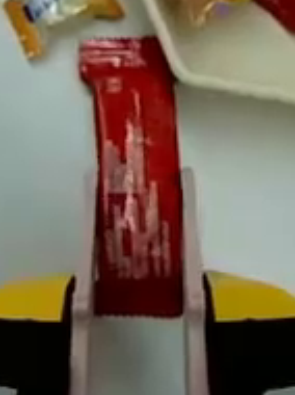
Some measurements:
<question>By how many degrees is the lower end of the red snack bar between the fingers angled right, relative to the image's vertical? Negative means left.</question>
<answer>2</answer>
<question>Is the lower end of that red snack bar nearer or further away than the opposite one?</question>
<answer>Nearer.</answer>
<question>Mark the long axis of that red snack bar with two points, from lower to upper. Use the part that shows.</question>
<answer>(141, 317) and (133, 38)</answer>
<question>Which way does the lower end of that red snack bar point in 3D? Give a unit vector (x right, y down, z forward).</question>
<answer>(0.04, 0.97, -0.25)</answer>
